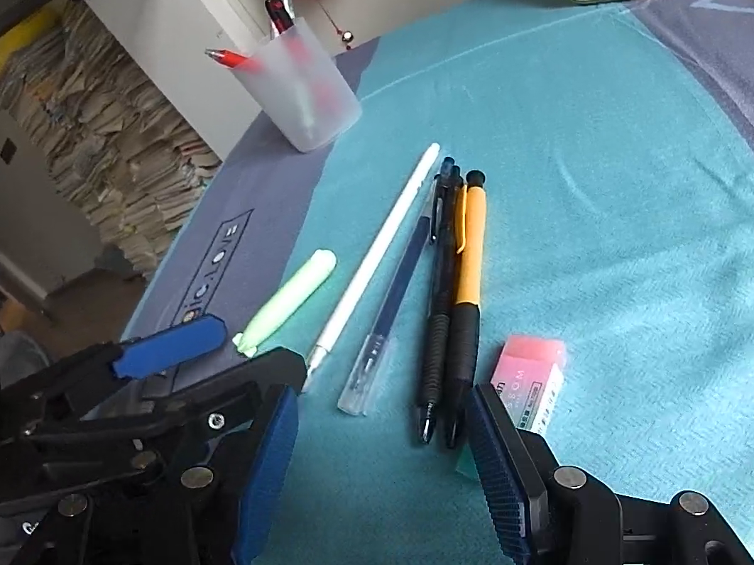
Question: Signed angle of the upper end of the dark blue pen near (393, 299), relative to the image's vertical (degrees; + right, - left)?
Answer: 22

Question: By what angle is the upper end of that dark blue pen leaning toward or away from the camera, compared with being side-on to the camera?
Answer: away from the camera by 32 deg

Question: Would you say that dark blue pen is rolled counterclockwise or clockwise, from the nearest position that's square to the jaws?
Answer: clockwise

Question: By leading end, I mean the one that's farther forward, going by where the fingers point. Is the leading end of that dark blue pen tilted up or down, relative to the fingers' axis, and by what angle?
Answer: up by 42 deg

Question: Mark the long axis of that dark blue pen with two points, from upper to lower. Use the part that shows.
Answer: (439, 185) and (346, 412)

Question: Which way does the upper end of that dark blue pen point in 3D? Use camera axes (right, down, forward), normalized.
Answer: (0.35, -0.79, 0.51)

